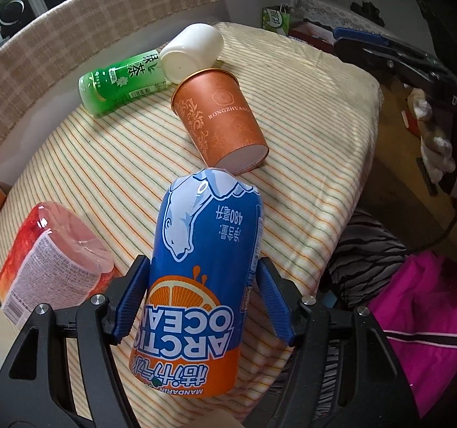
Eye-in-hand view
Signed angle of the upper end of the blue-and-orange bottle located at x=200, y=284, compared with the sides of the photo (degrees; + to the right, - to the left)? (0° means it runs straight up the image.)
11

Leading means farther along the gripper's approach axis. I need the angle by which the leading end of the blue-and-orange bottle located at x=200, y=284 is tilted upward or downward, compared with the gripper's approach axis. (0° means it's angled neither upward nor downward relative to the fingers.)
55° upward.

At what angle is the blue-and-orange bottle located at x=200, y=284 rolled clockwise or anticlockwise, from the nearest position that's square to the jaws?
12° clockwise.

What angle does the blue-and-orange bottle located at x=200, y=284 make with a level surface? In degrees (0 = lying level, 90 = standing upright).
1°.

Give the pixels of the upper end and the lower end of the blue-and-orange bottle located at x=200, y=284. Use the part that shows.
x=220, y=169 and x=178, y=395

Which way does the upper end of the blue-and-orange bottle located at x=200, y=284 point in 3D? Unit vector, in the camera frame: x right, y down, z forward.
(0.13, -0.94, 0.33)

